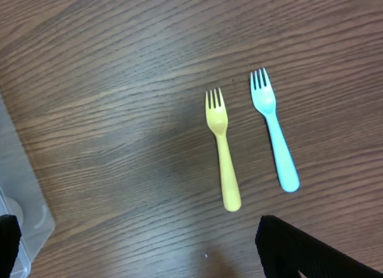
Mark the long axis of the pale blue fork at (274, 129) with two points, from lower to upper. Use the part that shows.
(293, 191) and (255, 70)
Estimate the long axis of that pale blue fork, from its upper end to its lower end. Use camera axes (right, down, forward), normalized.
x=0.33, y=0.93, z=0.17
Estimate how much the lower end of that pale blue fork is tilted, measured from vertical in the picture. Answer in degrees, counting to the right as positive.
18
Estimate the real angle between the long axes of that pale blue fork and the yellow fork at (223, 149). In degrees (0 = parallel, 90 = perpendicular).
8 deg
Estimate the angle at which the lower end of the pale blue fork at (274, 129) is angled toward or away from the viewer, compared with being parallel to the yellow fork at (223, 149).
3 deg away from the viewer
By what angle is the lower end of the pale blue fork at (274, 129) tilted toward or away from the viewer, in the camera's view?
14 deg away from the viewer
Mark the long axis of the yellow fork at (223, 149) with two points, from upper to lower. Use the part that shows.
(211, 89) and (234, 211)
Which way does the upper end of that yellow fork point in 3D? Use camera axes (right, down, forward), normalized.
x=-0.20, y=-0.97, z=-0.15
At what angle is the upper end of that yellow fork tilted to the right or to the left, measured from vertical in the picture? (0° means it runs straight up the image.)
11 deg to the left
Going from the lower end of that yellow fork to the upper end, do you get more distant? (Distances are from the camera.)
no
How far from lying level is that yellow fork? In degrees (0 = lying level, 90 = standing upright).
1 deg
